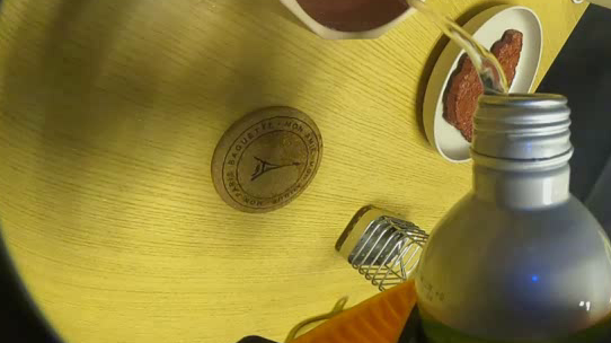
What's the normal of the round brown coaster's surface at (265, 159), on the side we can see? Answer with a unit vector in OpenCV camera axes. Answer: x=0.53, y=0.48, z=-0.70
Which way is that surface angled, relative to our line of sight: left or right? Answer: right
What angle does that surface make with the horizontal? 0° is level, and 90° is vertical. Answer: 0°
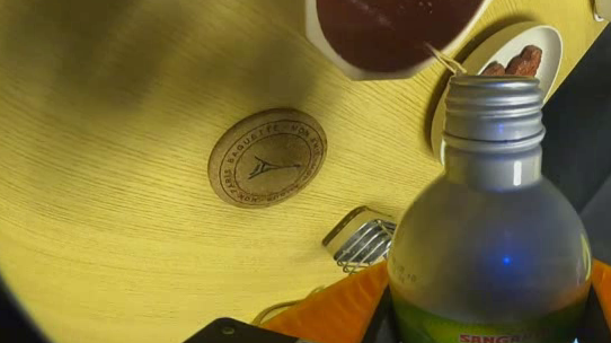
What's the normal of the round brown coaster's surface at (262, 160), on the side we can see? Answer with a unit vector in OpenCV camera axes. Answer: x=0.48, y=0.60, z=-0.64
